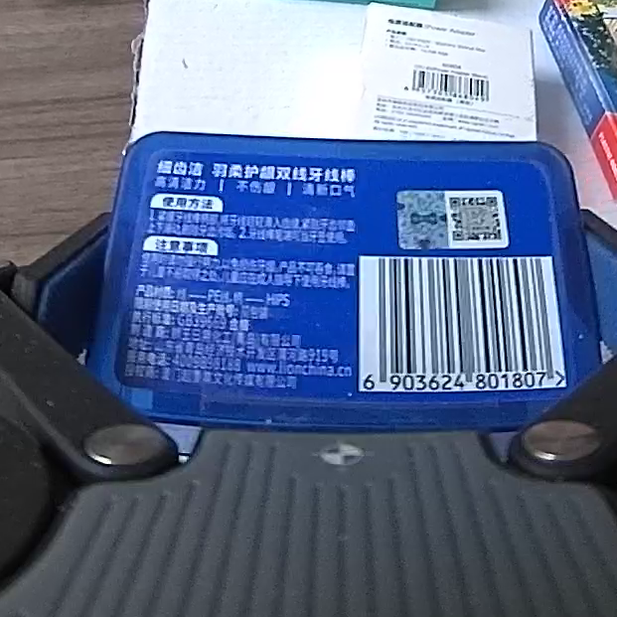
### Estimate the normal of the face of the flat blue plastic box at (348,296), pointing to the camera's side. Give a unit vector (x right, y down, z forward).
x=0.00, y=-0.35, z=-0.94

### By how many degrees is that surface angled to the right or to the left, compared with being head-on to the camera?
3° right

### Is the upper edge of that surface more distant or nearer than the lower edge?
more distant

